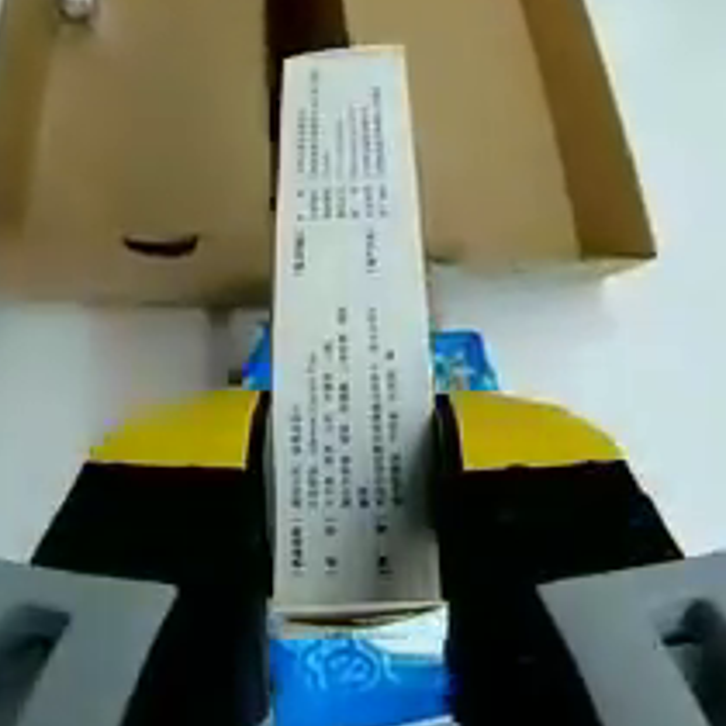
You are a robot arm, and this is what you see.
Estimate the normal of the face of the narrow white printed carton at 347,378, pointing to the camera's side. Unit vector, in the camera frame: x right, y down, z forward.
x=-0.03, y=-0.33, z=-0.94

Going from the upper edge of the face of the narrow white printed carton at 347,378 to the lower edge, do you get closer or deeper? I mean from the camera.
closer

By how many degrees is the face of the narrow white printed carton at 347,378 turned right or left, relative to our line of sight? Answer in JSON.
{"direction": "left", "degrees": 3}

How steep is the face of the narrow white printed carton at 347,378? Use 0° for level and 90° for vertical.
14 deg

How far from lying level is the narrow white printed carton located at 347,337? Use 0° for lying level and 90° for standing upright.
7 deg

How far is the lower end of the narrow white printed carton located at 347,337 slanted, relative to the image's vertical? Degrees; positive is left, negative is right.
-1

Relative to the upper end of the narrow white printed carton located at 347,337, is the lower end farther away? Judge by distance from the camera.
nope

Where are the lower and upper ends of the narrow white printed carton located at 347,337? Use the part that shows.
353,624 and 343,46

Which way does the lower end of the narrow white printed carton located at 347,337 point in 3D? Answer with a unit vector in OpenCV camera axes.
x=0.03, y=0.94, z=-0.33

